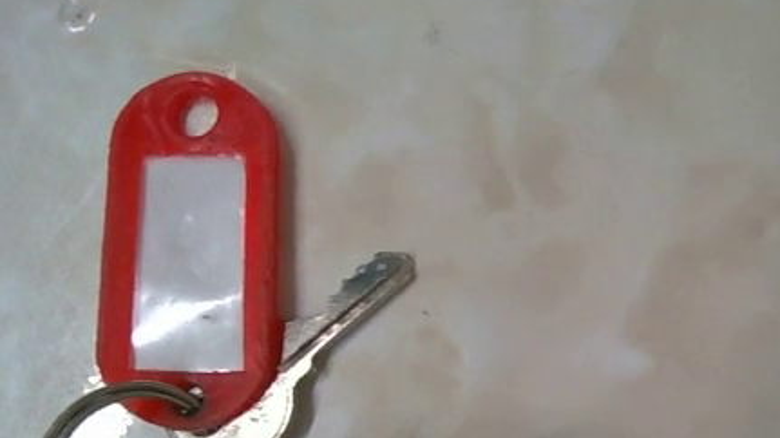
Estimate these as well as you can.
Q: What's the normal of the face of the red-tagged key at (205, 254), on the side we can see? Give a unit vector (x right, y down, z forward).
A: [0.00, -0.27, -0.96]
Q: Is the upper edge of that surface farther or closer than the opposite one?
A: Farther.
